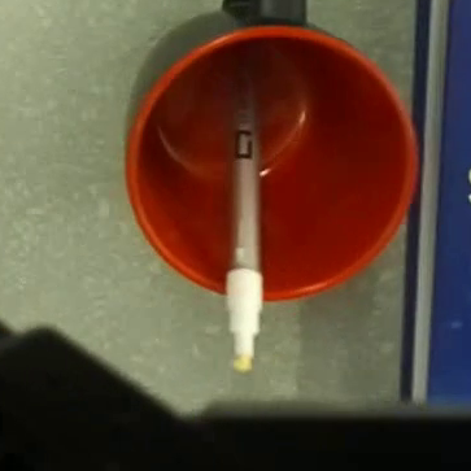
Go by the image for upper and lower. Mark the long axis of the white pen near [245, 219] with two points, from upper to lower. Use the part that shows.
[246, 74] and [243, 371]
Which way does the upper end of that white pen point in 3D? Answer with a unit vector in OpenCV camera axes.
(0.03, -0.89, 0.46)
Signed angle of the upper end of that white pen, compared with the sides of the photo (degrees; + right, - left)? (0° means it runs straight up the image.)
1
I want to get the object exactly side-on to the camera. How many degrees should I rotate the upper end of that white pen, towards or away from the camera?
turn it 29 degrees towards the camera
